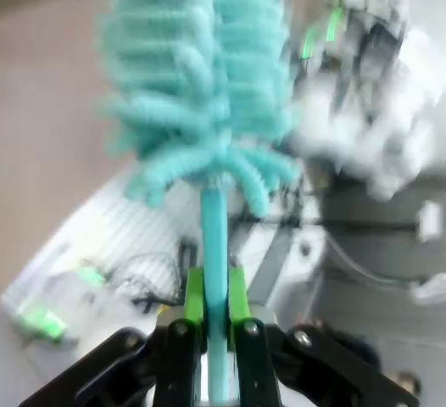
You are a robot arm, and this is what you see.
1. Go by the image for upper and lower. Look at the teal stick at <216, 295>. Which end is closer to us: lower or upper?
upper
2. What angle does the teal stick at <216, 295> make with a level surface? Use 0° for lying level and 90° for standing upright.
4°
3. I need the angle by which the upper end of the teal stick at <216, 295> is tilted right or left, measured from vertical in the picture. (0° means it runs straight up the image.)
2° left
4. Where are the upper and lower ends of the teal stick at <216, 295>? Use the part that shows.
<212, 188> and <220, 402>
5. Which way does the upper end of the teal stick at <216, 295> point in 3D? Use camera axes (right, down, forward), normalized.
[-0.03, -0.98, -0.21]
